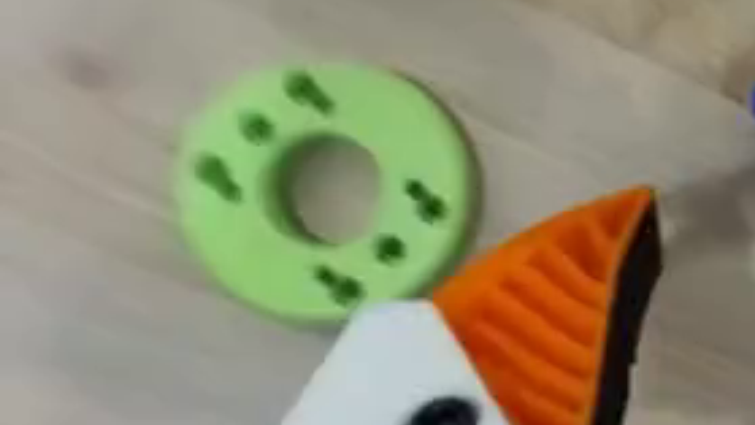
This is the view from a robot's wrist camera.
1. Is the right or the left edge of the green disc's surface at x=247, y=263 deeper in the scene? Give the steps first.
Normal (right, down, forward): x=-0.26, y=0.02, z=-0.97
Result: Left
